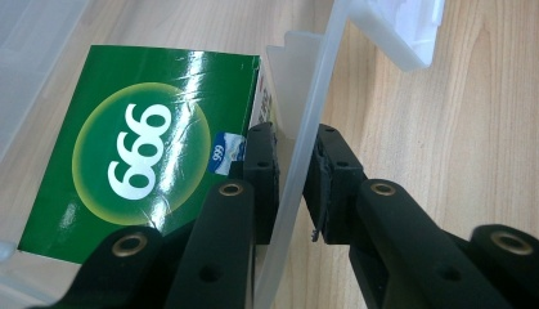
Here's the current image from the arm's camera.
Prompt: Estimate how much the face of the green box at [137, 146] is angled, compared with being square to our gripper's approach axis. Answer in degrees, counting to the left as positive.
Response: 7

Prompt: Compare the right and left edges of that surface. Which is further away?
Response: left

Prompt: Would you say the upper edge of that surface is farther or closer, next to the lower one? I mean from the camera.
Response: farther

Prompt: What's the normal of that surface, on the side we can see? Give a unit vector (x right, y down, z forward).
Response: (-0.12, -0.23, -0.97)

